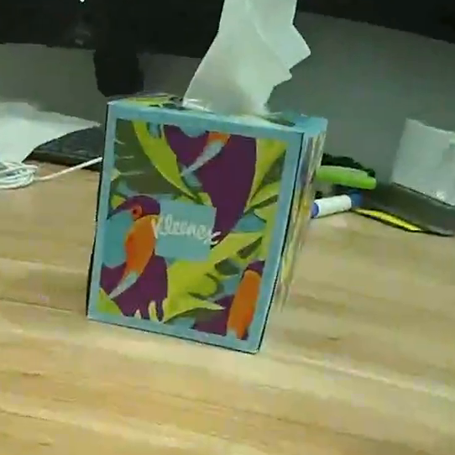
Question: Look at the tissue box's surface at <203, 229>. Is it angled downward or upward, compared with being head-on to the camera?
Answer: downward

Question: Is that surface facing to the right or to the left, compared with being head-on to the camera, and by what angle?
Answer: 13 degrees to the left

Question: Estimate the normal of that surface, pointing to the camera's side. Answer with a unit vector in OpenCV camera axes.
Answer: x=-0.20, y=0.18, z=-0.96

